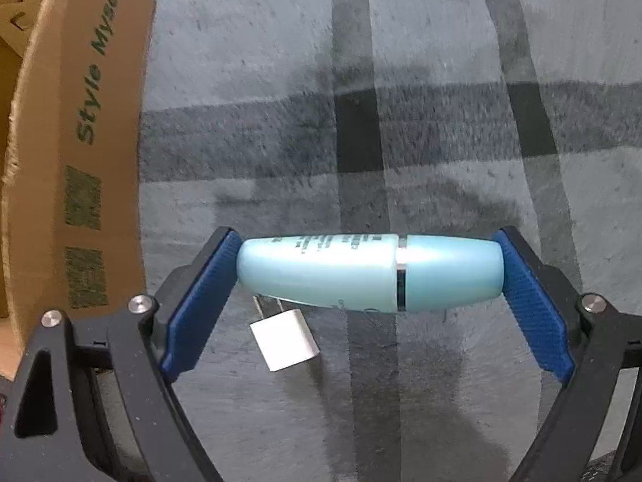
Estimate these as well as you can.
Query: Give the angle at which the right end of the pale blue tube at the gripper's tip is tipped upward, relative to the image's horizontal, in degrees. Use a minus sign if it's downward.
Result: -1
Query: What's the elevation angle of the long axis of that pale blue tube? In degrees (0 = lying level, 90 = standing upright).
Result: 5°.
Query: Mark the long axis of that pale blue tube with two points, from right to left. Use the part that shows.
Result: <503, 269> and <237, 263>
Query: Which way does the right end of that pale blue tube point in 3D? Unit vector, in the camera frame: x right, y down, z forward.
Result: x=0.97, y=0.04, z=-0.24
